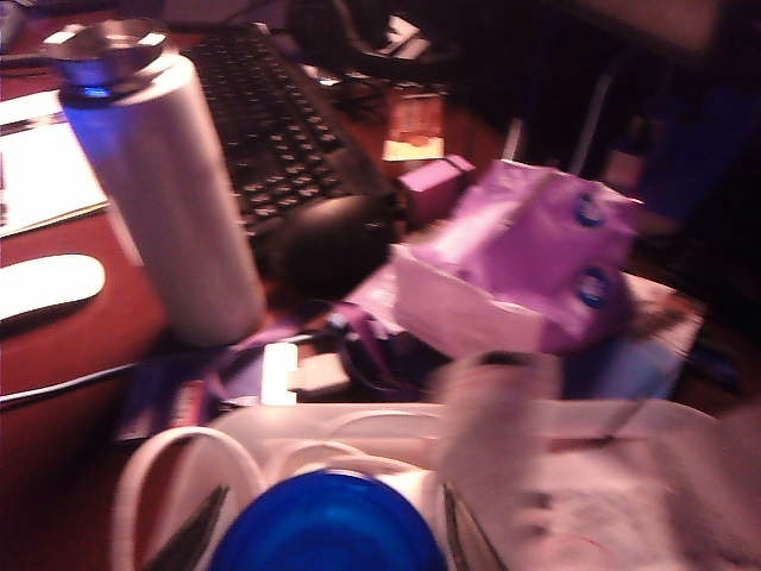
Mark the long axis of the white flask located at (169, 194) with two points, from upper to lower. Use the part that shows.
(96, 20) and (232, 342)

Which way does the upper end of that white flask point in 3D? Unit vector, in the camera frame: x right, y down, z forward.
[-0.08, -0.71, -0.70]

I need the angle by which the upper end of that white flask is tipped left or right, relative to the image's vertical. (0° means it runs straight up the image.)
Left by 23°.

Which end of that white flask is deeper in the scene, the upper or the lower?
The lower end.

